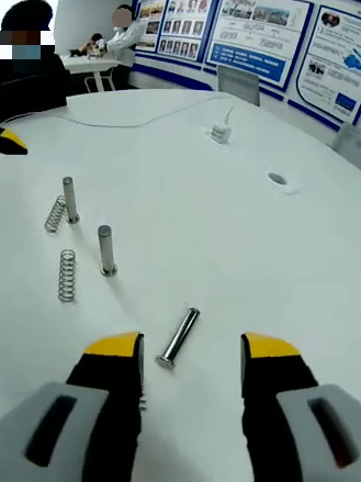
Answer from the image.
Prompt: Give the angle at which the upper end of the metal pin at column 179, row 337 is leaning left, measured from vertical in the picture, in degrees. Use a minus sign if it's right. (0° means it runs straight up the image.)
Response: -29

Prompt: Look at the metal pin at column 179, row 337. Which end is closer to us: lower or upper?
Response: the lower end

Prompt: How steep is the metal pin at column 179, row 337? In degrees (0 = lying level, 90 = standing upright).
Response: 3°

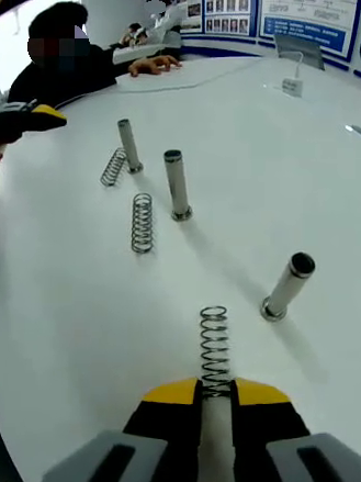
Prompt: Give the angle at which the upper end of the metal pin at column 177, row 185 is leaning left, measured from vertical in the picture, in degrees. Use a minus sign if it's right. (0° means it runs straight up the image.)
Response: 10

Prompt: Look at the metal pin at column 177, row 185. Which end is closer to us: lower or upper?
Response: the upper end

